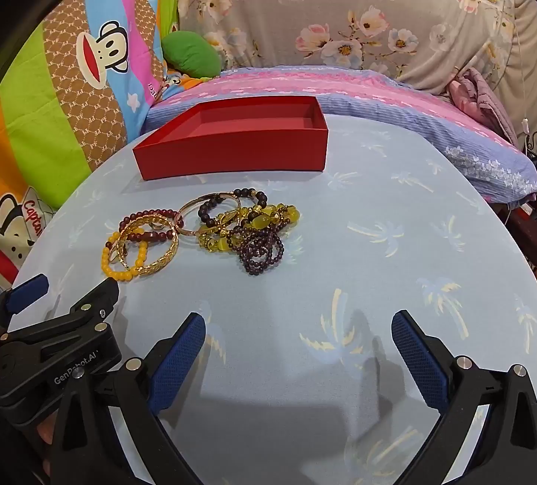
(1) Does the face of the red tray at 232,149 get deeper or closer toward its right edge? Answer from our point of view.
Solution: closer
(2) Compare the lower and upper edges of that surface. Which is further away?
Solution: the lower edge
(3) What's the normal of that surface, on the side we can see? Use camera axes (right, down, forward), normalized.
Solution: x=-0.09, y=0.74, z=-0.67
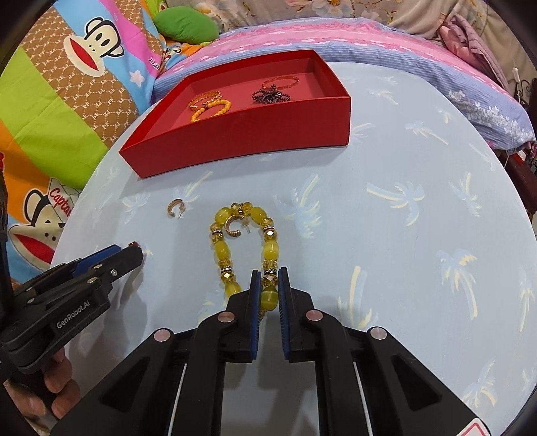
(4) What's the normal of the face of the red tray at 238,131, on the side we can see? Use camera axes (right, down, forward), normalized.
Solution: x=-0.03, y=0.85, z=-0.52
